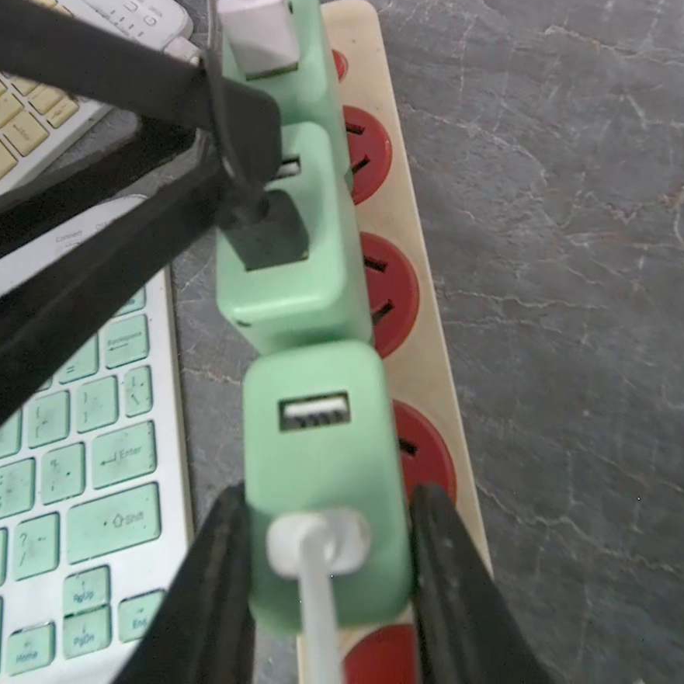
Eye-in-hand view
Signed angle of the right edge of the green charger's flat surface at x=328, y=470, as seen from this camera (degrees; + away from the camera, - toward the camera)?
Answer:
-6
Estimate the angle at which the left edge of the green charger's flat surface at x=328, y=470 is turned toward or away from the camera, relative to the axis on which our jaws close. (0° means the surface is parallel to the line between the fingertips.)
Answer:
6° away from the camera
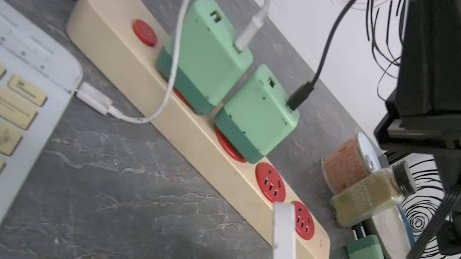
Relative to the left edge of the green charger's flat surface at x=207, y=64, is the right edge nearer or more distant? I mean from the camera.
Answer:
nearer
